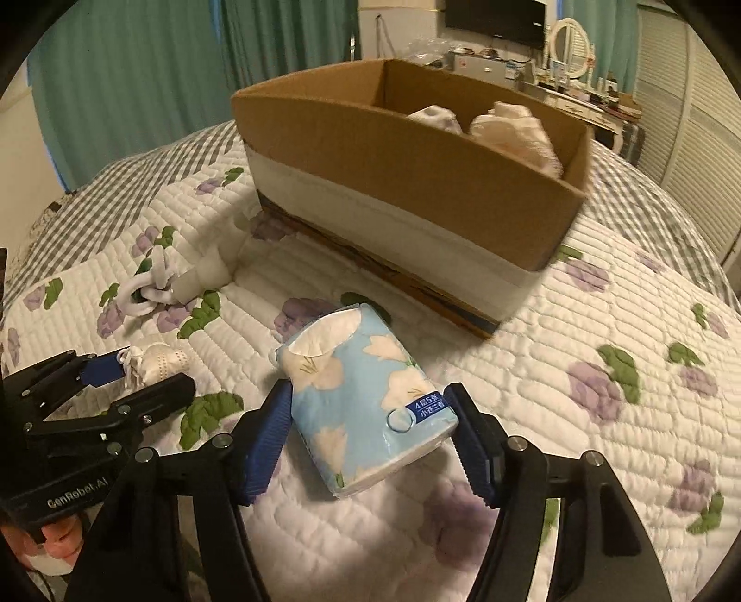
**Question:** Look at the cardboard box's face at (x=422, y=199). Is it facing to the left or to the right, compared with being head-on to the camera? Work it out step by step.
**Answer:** Normal (right, down, forward): x=-0.58, y=0.66, z=-0.47
Result: Left

